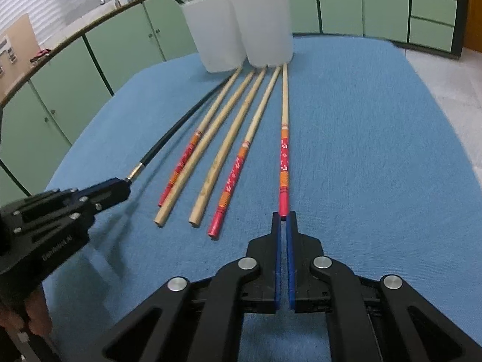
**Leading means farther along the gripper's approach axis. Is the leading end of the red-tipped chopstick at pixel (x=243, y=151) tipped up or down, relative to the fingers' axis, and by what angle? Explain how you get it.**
Ends: upper (x=279, y=66); lower (x=211, y=237)
Axis, lower to upper (right, down, forward): [0.28, -0.80, 0.53]
Fingers: [0.17, -0.34, 0.92]
Result: up by 34°

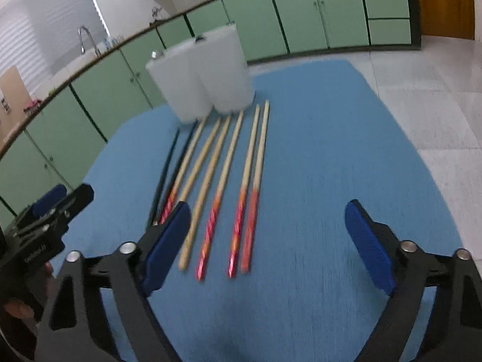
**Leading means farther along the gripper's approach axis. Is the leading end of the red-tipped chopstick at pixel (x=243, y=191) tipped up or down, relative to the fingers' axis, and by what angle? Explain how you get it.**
Ends: upper (x=258, y=105); lower (x=230, y=277)
Axis, lower to upper (right, down, forward): [0.14, -0.78, 0.61]
Fingers: [0.11, -0.42, 0.90]
Result: up by 26°

